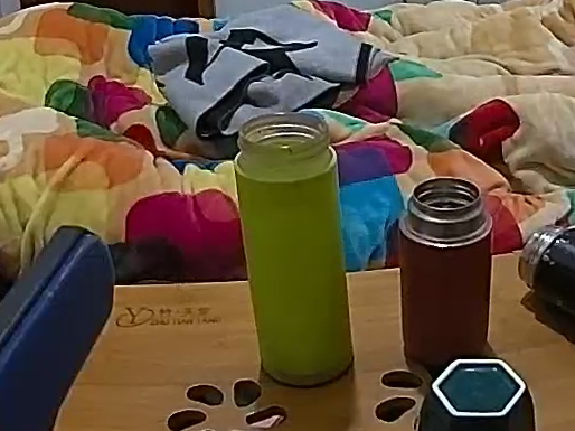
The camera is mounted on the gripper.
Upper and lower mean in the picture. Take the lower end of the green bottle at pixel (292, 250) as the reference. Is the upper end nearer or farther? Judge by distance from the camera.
Nearer
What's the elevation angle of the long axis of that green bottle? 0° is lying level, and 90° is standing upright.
87 deg
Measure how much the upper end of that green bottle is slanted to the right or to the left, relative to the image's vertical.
6 deg left
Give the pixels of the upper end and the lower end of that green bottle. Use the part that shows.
(279, 114) and (309, 385)
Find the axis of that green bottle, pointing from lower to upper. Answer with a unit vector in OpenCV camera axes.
(-0.09, -0.87, -0.48)
